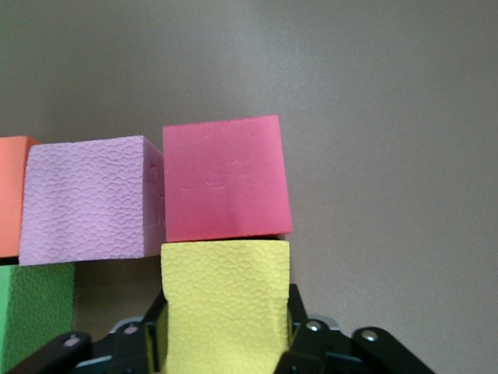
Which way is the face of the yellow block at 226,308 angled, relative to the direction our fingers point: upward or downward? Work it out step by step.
Normal (right, down, forward): x=-0.02, y=-0.06, z=-1.00
Fingers: x=0.00, y=-0.11, z=0.99
Result: up
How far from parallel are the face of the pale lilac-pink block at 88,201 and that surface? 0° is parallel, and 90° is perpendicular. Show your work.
Normal (right, down, forward): x=-0.04, y=-0.19, z=-0.98
Other normal: x=-0.02, y=-0.06, z=-1.00
Result: 8°
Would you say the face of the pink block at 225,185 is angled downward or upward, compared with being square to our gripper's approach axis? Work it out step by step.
Normal (right, down, forward): x=-0.05, y=-0.20, z=-0.98
Fingers: x=0.00, y=-0.11, z=0.99
Result: up
